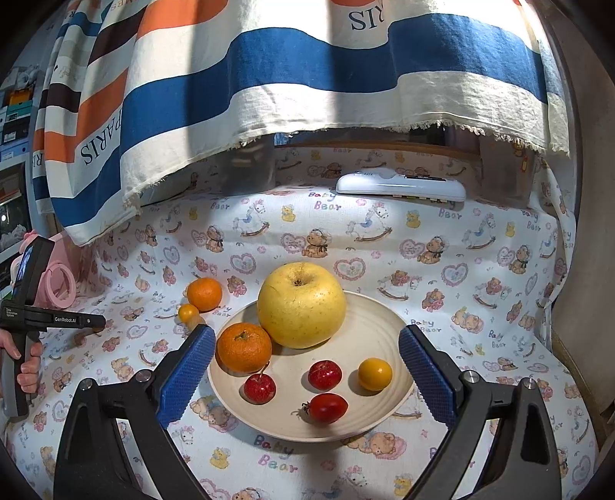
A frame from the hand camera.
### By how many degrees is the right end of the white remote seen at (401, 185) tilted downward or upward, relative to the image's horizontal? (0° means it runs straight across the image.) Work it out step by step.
Ends: right (466, 194); left (335, 181)
Result: down by 6 degrees

